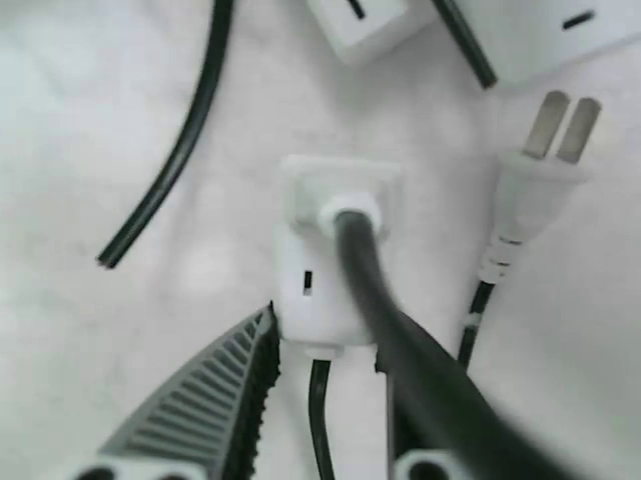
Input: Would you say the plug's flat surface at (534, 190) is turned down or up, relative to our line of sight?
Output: down
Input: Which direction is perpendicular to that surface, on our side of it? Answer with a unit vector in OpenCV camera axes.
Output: [-0.09, 0.29, -0.95]
